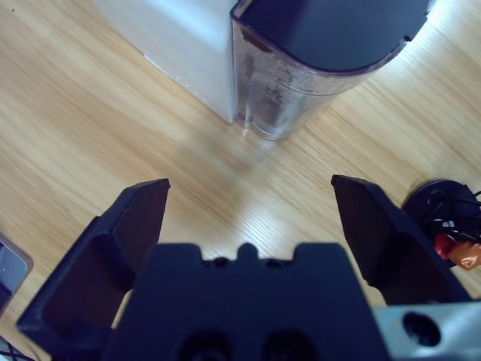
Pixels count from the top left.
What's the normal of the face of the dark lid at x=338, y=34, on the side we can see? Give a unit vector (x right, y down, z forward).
x=0.00, y=-0.03, z=-1.00
